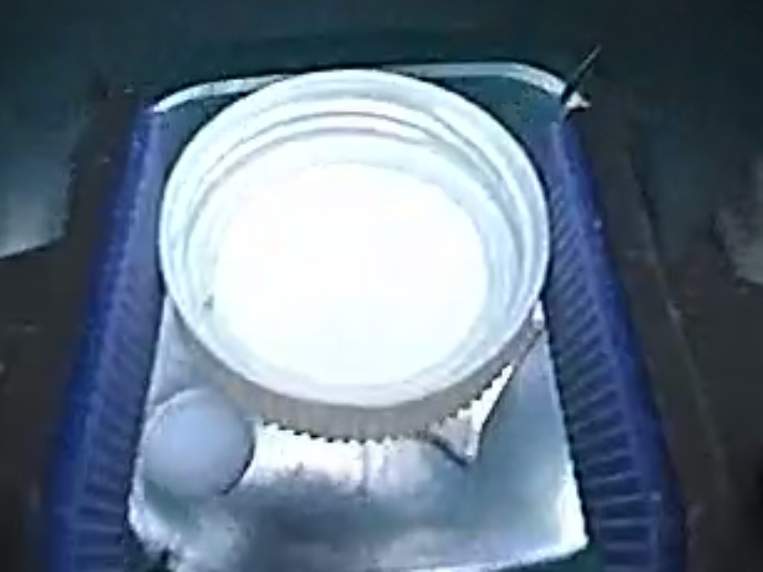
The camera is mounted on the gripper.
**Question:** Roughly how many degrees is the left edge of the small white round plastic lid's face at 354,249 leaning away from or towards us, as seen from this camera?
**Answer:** 2 deg towards

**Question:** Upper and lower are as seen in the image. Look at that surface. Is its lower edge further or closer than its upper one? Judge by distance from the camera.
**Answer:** closer

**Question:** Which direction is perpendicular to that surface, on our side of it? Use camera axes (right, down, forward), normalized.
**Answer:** [0.04, -0.42, -0.90]

